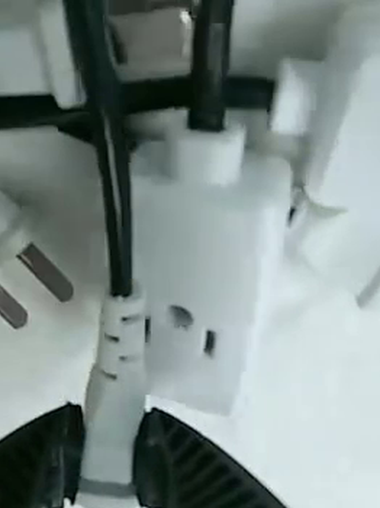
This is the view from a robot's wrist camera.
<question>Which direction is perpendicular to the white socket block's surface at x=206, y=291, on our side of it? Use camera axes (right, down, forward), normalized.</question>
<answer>(-0.23, 0.42, -0.88)</answer>
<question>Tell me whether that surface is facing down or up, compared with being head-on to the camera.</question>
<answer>down</answer>
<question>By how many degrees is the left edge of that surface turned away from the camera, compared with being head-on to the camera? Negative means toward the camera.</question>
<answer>14</answer>
